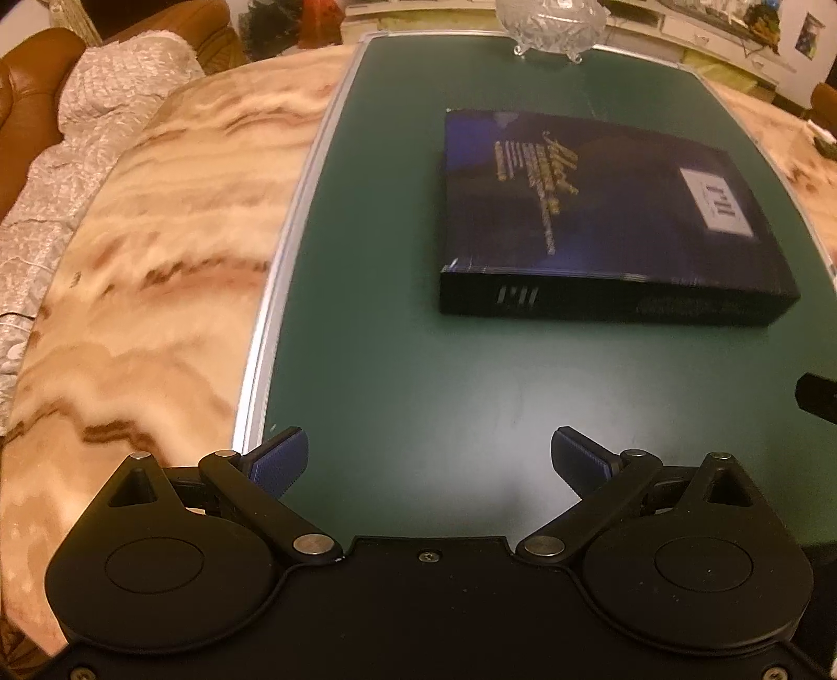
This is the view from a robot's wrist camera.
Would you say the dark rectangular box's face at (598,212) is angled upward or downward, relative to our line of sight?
Upward
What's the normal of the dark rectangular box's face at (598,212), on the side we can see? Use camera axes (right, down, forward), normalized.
[-0.06, -0.42, -0.90]
